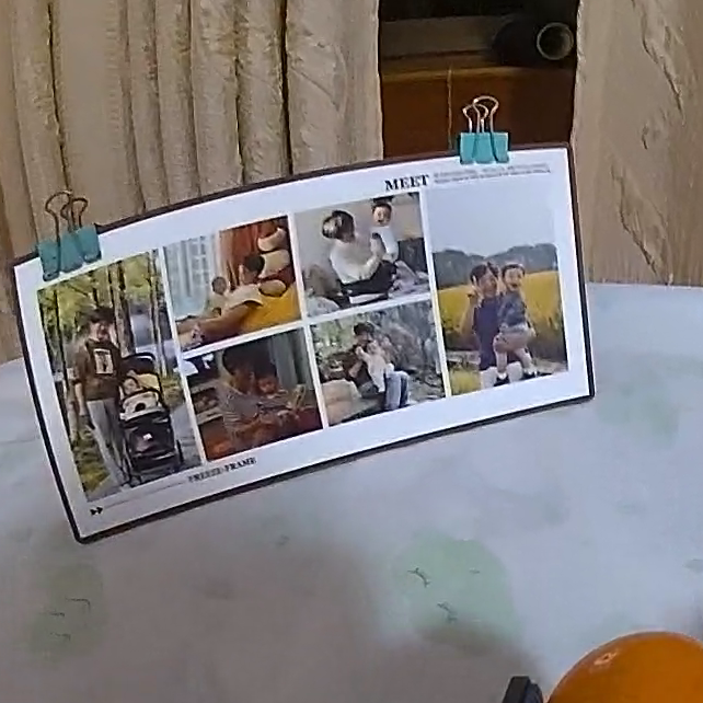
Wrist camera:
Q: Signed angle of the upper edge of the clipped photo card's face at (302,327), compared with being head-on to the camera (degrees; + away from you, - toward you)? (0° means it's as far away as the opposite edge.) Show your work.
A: Normal (right, down, forward): x=0.12, y=0.11, z=-0.99
Result: -4
